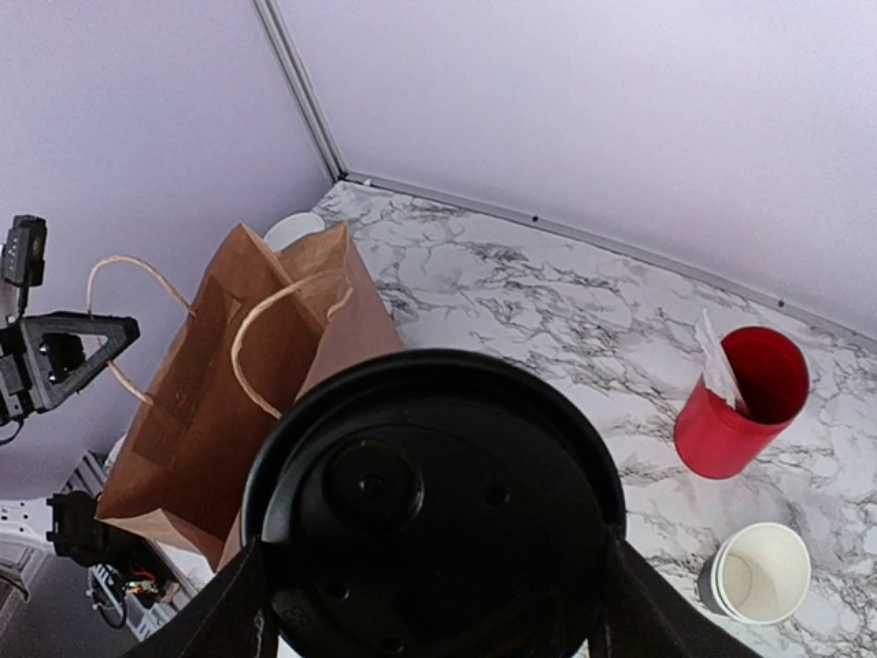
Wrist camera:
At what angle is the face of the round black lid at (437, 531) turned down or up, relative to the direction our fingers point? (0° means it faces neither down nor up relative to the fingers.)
39° up
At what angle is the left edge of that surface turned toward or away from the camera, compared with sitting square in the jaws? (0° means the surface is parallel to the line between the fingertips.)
2° away
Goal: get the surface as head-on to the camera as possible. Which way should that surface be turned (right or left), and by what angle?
Turn it 1° right
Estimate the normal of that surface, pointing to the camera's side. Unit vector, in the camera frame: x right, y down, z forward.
x=-0.02, y=-0.21, z=-0.98
